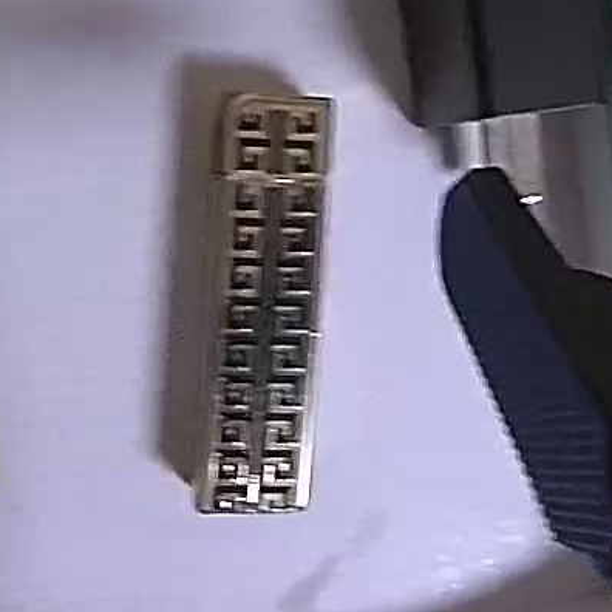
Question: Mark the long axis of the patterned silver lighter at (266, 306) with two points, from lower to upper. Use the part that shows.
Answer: (252, 517) and (276, 92)

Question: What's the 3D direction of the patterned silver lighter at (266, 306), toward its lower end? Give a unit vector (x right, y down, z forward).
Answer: x=-0.04, y=0.99, z=0.11

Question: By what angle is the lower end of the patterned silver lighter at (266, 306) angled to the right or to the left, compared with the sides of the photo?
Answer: 3 deg left

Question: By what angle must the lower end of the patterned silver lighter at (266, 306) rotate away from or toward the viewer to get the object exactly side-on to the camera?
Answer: turn it 6 deg toward the viewer

